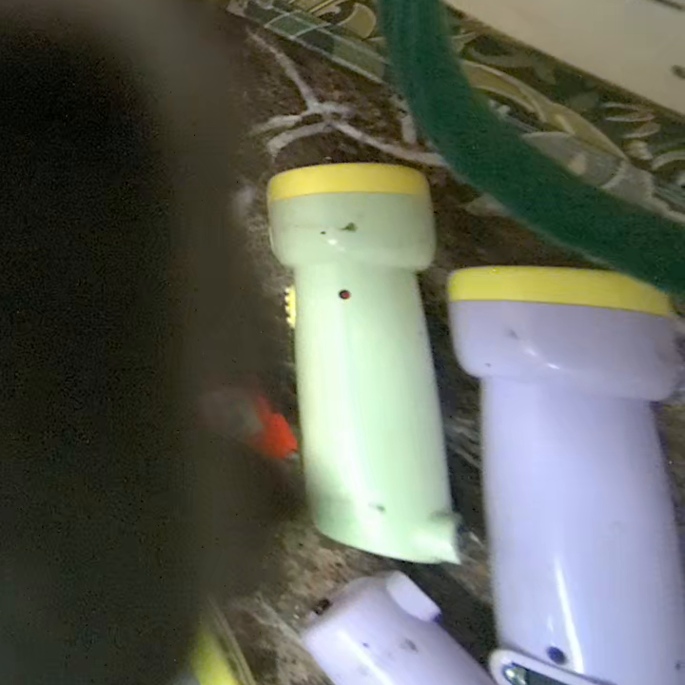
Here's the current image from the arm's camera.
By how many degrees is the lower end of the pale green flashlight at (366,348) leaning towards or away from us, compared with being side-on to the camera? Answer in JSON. {"direction": "none", "degrees": 0}
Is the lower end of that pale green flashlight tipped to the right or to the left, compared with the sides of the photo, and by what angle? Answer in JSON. {"direction": "right", "degrees": 3}
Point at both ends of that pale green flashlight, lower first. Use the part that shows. (377,554) and (357,163)
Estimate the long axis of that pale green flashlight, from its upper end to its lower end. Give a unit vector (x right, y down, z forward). x=-0.04, y=1.00, z=-0.01
